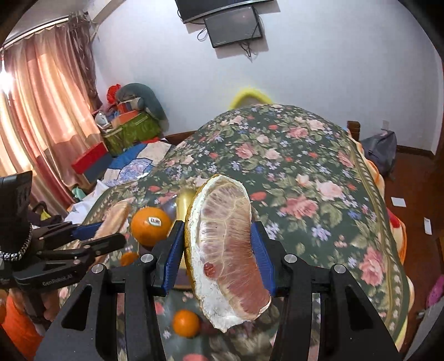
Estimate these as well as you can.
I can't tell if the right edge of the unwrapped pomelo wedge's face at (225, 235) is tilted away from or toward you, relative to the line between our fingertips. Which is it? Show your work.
Normal (right, down, forward): [0.45, -0.49, -0.74]
Line between the fingertips: [1.00, 0.00, 0.03]
Result: away from me
